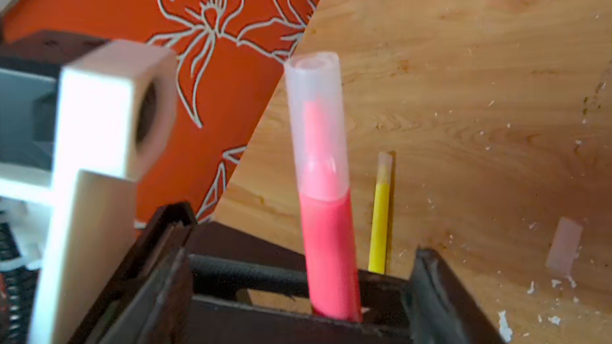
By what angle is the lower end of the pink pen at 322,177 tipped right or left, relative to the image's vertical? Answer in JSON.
{"direction": "right", "degrees": 6}

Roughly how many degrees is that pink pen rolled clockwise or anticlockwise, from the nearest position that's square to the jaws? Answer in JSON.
{"direction": "anticlockwise", "degrees": 7}

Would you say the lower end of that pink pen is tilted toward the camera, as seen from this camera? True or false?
false

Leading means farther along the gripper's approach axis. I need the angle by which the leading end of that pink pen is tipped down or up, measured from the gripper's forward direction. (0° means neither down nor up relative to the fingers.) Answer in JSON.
{"direction": "up", "degrees": 68}

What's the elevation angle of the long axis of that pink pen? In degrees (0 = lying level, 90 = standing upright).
46 degrees

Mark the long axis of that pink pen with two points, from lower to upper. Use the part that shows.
337,324 and 310,54

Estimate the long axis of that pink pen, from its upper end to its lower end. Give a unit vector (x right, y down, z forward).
x=0.11, y=0.92, z=0.39

